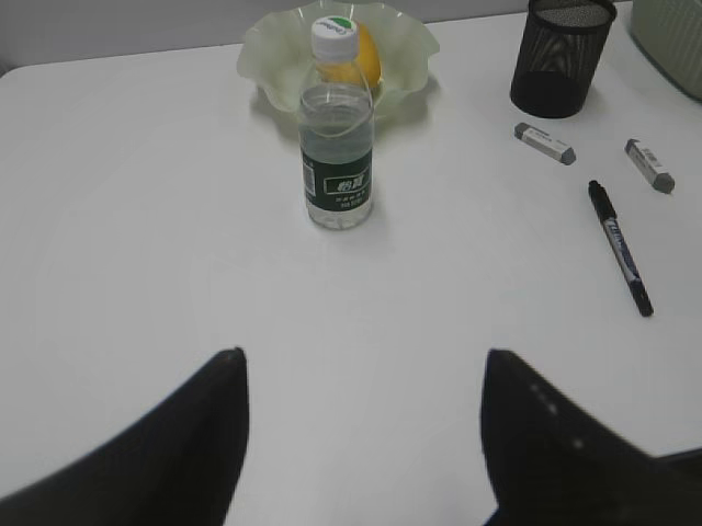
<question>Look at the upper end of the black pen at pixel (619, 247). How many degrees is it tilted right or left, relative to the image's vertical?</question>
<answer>Left by 23°</answer>
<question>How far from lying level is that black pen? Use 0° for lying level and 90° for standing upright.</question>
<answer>1°</answer>
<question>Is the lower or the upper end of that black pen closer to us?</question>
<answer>Lower</answer>
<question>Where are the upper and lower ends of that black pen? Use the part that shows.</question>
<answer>(592, 181) and (648, 316)</answer>
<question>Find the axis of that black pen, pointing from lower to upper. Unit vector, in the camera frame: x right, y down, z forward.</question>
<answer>(0.00, -0.79, 0.61)</answer>
